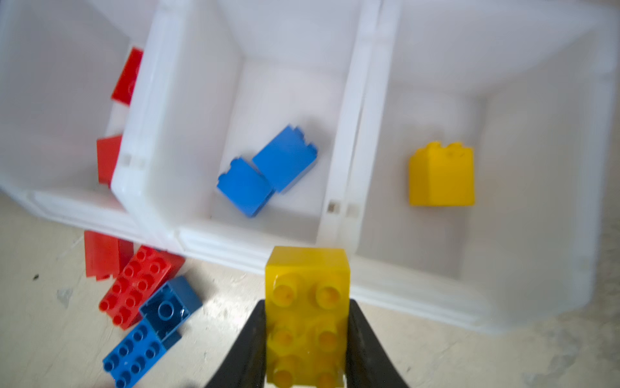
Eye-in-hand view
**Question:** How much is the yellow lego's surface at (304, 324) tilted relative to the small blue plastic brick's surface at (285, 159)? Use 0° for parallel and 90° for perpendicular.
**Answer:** 5 degrees

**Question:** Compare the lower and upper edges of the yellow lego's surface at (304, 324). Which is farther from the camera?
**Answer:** lower

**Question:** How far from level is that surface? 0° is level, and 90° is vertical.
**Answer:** 8 degrees

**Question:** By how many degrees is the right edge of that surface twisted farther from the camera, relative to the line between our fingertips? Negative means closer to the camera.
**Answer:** -1

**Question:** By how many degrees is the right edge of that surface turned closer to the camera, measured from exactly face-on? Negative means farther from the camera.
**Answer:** 2

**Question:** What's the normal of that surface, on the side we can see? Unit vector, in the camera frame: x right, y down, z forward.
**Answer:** x=0.00, y=0.08, z=-1.00

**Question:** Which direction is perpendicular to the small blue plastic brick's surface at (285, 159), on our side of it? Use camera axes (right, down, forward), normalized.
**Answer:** x=0.00, y=-0.01, z=-1.00

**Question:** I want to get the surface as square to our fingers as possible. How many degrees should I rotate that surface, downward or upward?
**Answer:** turn it down by 28 degrees

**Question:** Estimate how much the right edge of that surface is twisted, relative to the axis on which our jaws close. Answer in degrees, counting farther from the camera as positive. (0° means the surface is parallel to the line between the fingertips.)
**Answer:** -1

